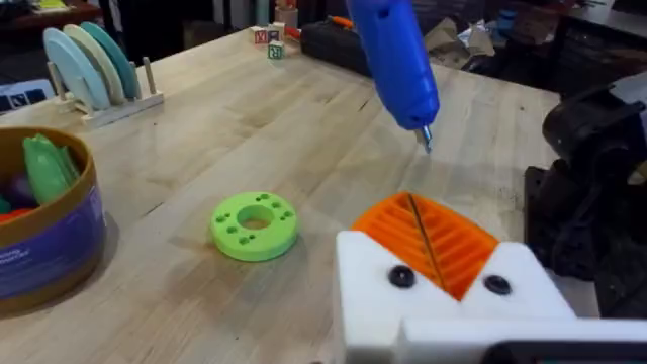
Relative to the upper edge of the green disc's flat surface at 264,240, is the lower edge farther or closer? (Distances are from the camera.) closer
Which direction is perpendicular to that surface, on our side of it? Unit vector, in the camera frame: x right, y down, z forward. x=0.11, y=-0.79, z=-0.61
